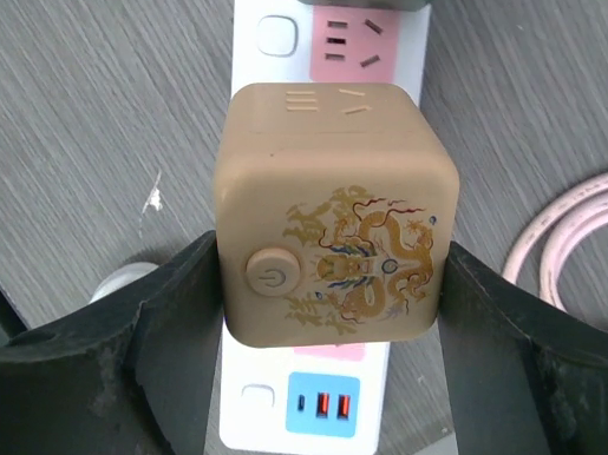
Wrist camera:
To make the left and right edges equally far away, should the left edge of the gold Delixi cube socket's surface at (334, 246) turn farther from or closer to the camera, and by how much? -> turn it farther from the camera by 3 degrees
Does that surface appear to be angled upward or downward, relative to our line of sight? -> downward
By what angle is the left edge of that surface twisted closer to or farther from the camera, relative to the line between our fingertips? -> closer to the camera by 4 degrees
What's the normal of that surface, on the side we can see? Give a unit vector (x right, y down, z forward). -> x=0.00, y=0.46, z=-0.89
